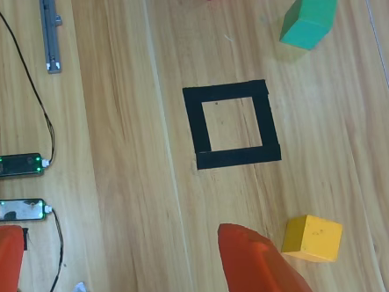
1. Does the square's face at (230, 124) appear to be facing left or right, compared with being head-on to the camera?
right
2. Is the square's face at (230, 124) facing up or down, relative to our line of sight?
up
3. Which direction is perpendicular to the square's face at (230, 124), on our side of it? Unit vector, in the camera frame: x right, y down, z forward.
[0.26, -0.32, -0.91]
